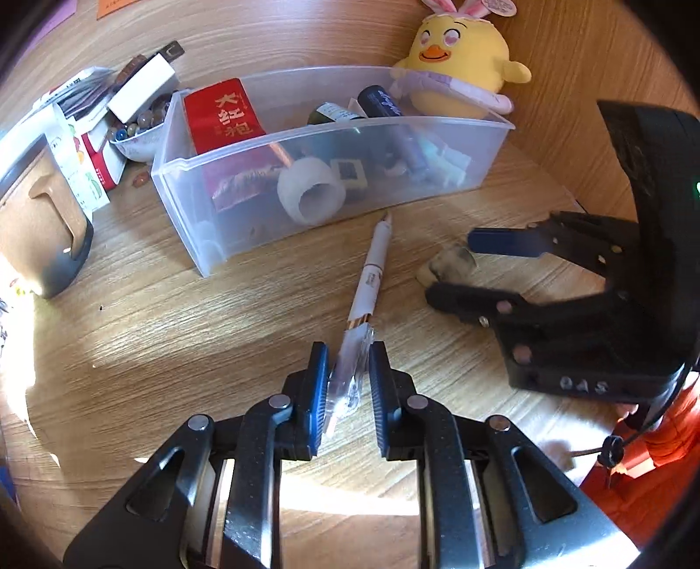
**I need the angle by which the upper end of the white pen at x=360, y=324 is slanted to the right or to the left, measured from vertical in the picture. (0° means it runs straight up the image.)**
14° right

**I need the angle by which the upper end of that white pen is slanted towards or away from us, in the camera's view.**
30° away

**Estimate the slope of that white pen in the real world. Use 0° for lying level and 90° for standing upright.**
1°

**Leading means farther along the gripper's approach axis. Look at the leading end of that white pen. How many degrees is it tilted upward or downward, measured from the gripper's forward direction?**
41° up

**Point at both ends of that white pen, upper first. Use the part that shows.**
x=387, y=211 and x=331, y=436

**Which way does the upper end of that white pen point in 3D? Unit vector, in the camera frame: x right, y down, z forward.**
[0.23, -0.81, 0.54]

